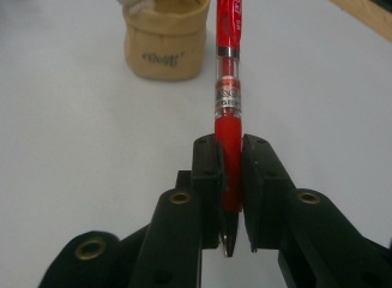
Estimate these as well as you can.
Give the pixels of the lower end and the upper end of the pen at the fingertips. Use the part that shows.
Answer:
(234, 256) and (225, 0)
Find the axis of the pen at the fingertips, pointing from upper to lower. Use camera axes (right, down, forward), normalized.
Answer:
[0.00, 0.97, -0.23]
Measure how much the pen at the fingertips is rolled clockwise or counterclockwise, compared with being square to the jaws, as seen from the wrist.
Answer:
1° counterclockwise.
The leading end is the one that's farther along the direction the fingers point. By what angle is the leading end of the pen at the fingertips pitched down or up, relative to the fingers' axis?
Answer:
59° up.
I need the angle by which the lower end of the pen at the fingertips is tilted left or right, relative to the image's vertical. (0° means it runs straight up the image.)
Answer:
2° right.
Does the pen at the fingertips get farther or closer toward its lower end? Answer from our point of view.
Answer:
Closer.
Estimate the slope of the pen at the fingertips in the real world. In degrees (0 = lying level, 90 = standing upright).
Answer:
17°.
